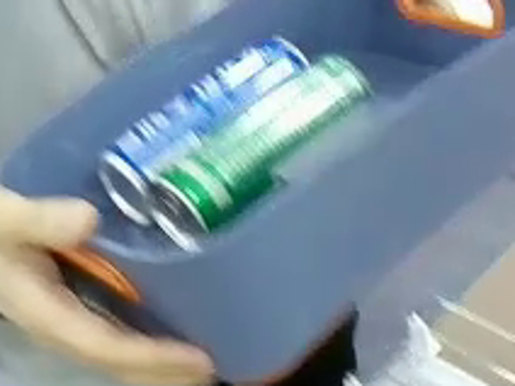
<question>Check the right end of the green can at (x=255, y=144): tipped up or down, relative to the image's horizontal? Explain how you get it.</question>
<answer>Ends: right (x=355, y=66); left (x=159, y=227)
Result: Up.</answer>
